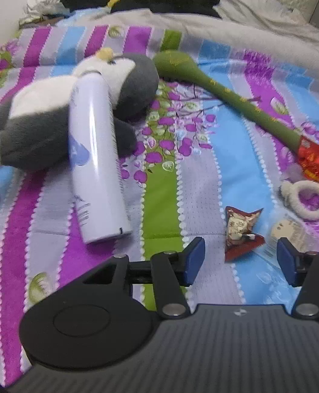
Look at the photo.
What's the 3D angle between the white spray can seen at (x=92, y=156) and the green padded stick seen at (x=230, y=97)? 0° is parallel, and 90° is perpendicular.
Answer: 33°
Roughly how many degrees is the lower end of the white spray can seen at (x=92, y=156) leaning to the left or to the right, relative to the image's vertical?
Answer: 5° right
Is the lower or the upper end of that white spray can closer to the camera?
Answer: lower
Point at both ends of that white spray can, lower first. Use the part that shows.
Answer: (x=107, y=240) and (x=91, y=70)
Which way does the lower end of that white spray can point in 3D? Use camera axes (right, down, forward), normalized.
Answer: (0.25, 0.95, -0.21)
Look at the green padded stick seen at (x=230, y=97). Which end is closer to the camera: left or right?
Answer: right
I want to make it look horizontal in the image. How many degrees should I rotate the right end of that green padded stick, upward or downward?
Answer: turn it 33° up
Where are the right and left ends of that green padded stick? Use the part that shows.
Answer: (x=301, y=147) and (x=155, y=54)
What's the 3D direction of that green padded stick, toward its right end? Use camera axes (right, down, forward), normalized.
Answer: (0.68, 0.63, -0.38)
